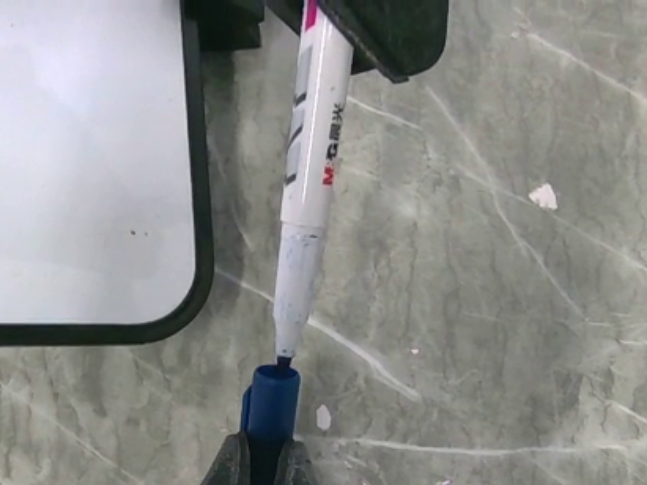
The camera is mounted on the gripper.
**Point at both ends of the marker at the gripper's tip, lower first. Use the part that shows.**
(284, 365) and (335, 3)

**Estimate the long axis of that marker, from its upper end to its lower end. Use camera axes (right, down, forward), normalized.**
(-0.15, 0.96, 0.22)

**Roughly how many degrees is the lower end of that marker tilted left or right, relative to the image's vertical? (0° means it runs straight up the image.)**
left by 8°

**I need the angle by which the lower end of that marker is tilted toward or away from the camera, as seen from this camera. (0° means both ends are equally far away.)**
away from the camera by 10°

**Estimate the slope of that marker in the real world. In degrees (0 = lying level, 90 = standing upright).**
28°

